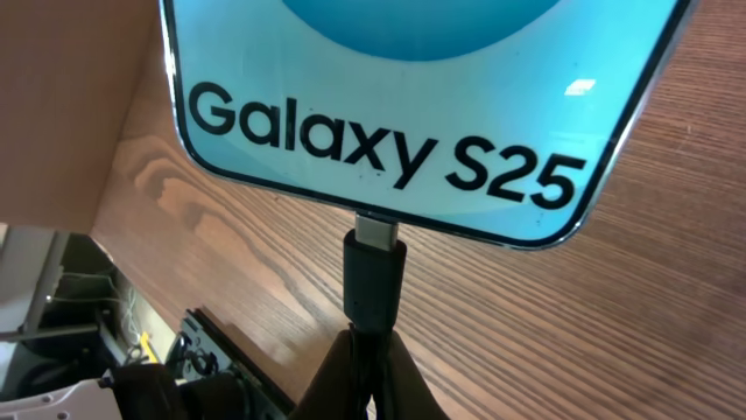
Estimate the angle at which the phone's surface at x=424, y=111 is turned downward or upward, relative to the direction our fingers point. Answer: downward by 2 deg
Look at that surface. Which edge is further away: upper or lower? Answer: the lower edge
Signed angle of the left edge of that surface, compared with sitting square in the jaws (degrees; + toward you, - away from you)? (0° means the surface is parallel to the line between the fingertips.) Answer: -13
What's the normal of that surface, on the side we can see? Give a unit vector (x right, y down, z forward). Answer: x=-0.22, y=0.43, z=-0.87
